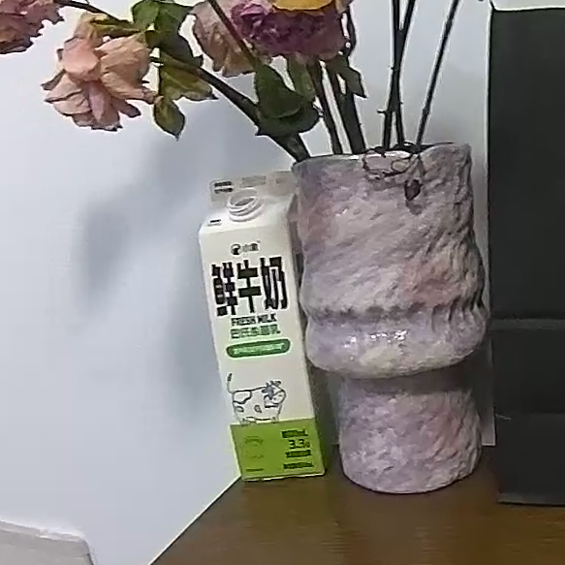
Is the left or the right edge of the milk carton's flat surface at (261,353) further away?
the left edge
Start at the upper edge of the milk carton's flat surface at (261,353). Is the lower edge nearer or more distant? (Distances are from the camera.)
more distant
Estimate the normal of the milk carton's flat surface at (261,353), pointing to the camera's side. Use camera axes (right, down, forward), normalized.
(-0.25, 0.17, -0.96)
